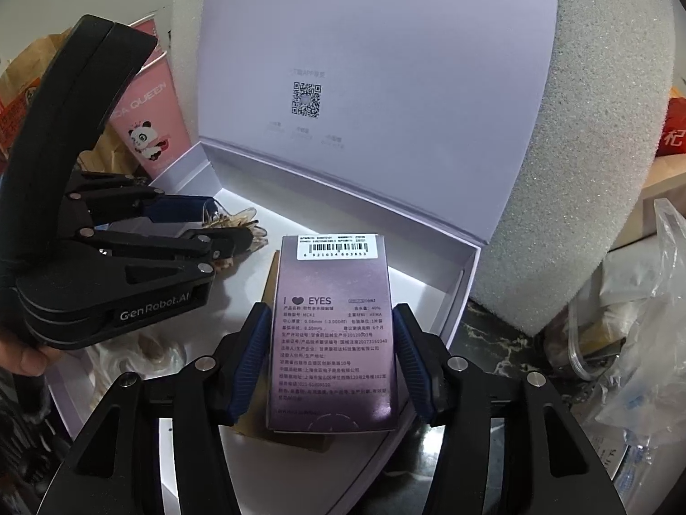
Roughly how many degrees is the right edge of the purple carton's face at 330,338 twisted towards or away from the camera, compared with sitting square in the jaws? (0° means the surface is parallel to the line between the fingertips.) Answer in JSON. {"direction": "towards", "degrees": 1}
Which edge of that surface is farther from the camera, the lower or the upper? the upper edge
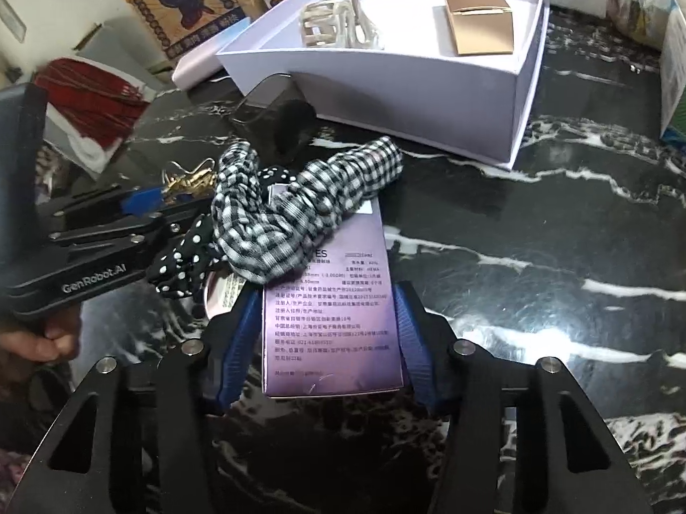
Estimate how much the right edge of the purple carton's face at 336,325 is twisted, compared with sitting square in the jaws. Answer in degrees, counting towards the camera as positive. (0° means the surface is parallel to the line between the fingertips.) -8
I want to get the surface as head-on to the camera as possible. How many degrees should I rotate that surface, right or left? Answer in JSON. {"turn": "left", "degrees": 10}
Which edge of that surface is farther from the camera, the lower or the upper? the upper edge
